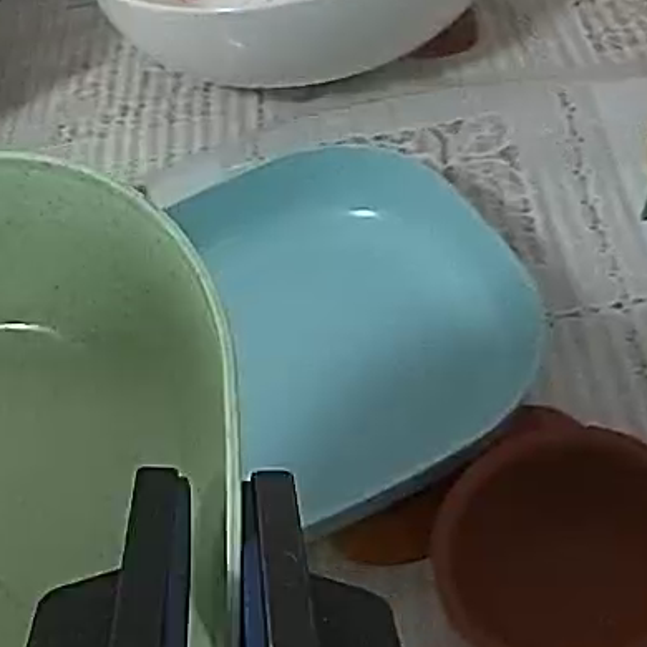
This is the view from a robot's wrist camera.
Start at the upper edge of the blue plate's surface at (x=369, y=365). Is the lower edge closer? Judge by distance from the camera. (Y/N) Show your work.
Normal (right, down, forward): x=-0.19, y=-0.59, z=-0.78
Result: Y
